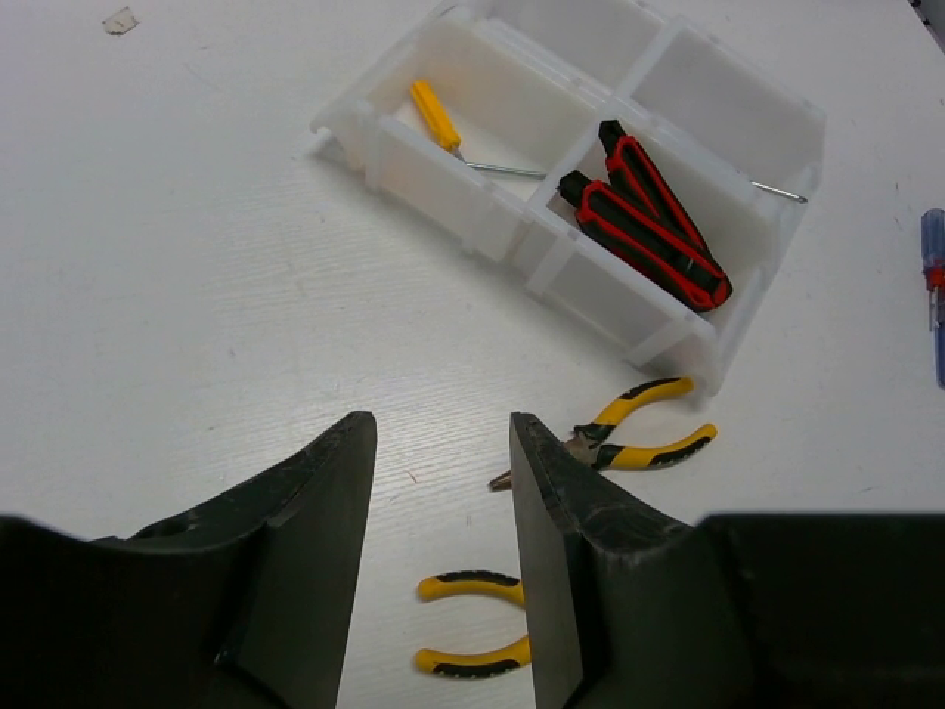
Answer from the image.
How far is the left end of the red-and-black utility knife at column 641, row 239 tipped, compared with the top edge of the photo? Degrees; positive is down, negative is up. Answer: -36
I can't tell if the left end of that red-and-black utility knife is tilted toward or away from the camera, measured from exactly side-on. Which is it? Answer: toward
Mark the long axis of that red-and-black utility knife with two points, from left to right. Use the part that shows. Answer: column 560, row 181 and column 725, row 300
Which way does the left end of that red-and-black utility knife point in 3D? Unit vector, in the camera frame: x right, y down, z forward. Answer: [-0.82, -0.44, -0.36]
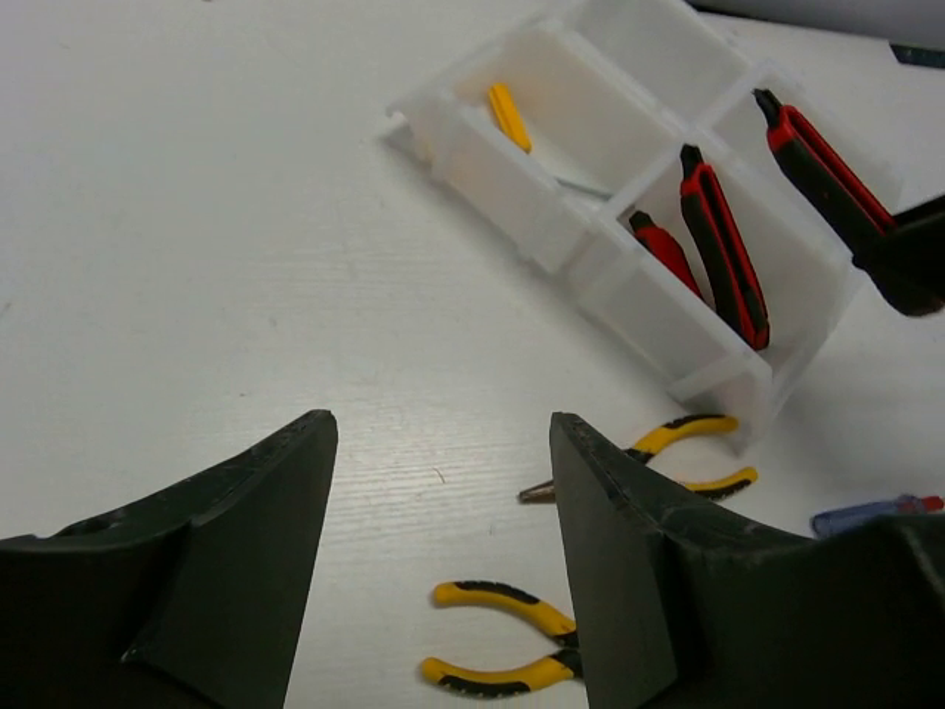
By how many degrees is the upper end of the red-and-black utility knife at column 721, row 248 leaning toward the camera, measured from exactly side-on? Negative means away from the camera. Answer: 4
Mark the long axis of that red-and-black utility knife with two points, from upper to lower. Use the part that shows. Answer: column 682, row 146 and column 758, row 350
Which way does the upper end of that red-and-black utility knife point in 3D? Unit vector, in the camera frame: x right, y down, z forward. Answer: [-0.38, -0.92, -0.08]
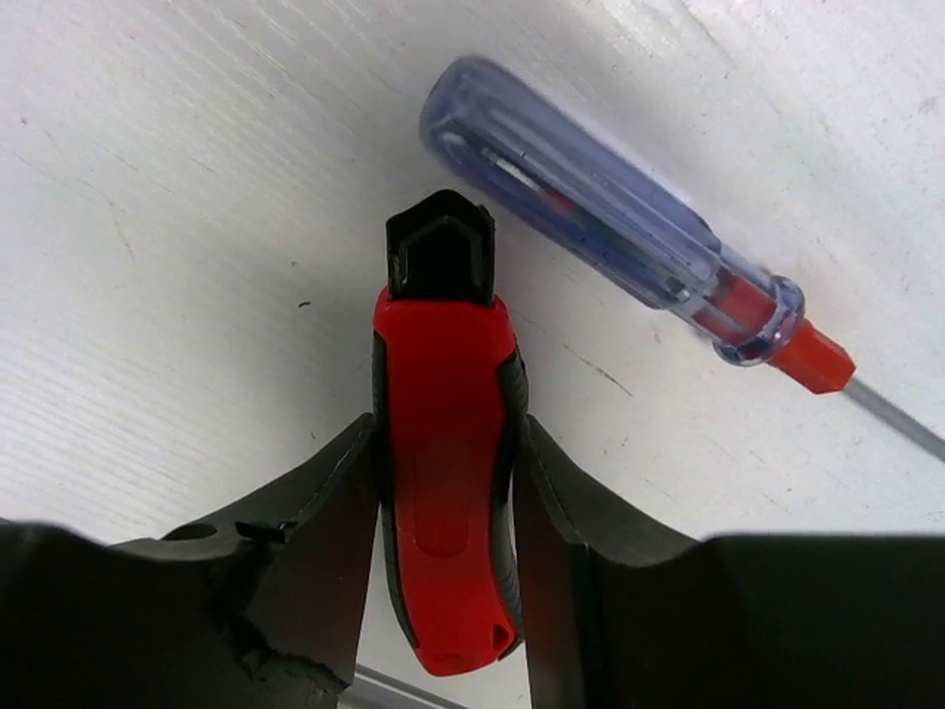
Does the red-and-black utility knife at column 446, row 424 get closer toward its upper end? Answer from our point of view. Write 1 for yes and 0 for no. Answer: 1
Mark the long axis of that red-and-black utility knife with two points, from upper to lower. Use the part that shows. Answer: column 441, row 191 and column 451, row 675
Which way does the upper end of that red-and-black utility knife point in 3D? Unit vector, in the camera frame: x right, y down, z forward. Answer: [0.01, -0.89, -0.47]
